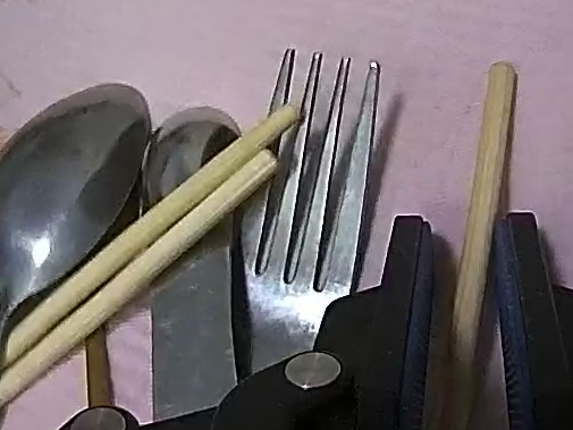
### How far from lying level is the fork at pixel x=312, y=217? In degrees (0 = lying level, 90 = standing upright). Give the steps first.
Ends: lower x=265, y=375; upper x=362, y=59
Axis, upper to lower (right, down, forward): (-0.31, 0.93, -0.18)
Up: (-0.30, -0.33, -0.90)
Result: 3°

